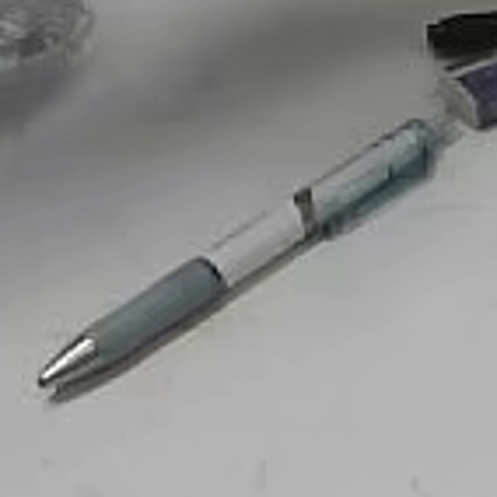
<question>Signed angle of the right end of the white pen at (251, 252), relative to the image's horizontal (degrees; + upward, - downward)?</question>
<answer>33</answer>
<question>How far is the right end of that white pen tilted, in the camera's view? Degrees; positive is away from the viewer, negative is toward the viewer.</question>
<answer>25</answer>
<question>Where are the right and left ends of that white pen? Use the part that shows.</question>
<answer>(452, 124) and (40, 386)</answer>
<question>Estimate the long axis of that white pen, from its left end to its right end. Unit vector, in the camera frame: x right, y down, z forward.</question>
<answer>x=0.75, y=-0.51, z=0.41</answer>
